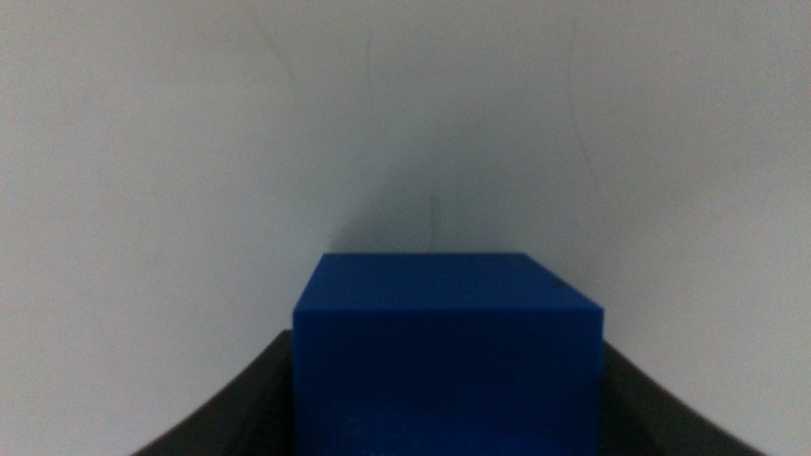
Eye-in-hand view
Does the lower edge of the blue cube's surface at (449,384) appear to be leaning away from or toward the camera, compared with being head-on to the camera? away
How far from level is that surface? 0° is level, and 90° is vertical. 3°
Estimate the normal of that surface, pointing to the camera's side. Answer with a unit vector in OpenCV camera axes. x=0.02, y=0.11, z=-0.99
